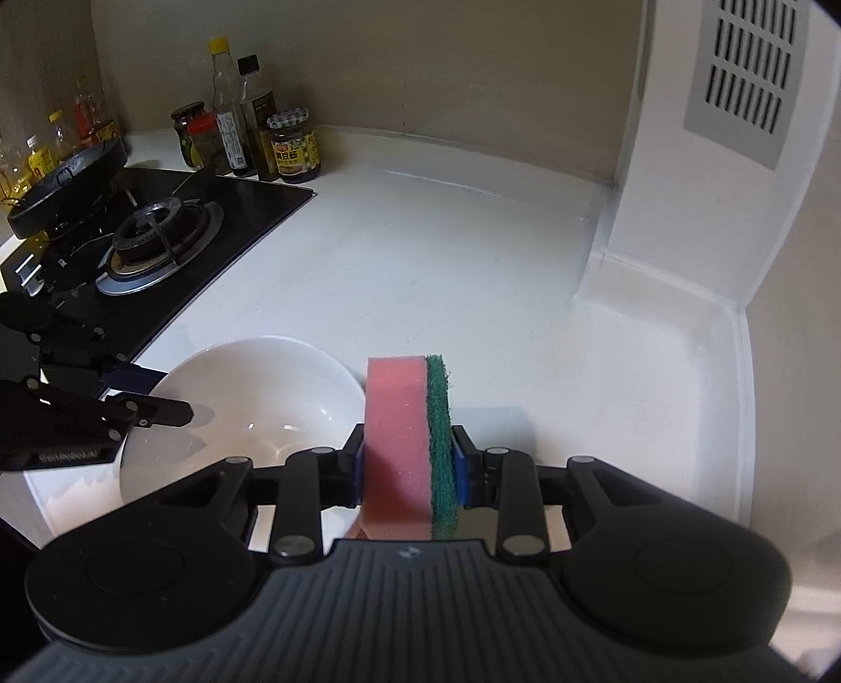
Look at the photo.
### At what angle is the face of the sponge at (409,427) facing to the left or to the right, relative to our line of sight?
2 degrees to the left

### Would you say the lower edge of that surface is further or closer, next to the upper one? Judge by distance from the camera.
closer

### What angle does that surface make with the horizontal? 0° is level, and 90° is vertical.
5 degrees

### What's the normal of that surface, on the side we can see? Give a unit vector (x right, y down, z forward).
(-0.02, -0.57, -0.82)

